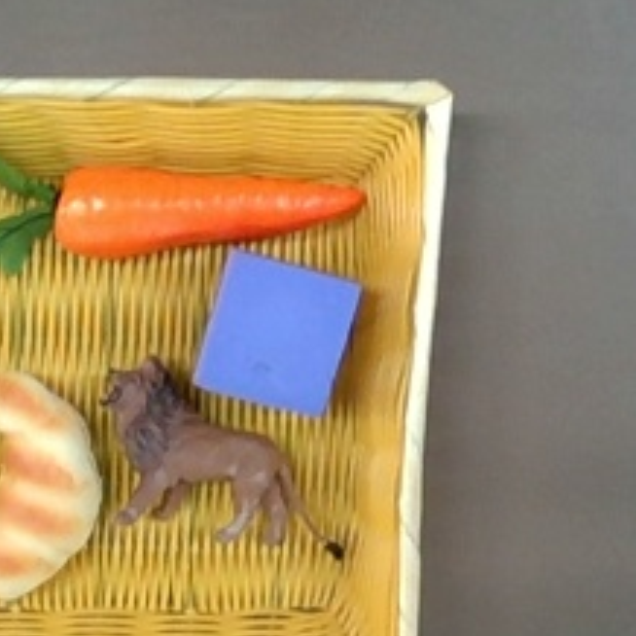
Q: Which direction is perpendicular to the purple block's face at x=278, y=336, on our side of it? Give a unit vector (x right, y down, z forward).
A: x=-0.06, y=0.04, z=-1.00
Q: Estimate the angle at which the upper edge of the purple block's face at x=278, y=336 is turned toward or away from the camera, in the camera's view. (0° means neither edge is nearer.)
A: 3° toward
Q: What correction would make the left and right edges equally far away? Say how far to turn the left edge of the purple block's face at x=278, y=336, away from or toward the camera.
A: turn it 5° toward the camera
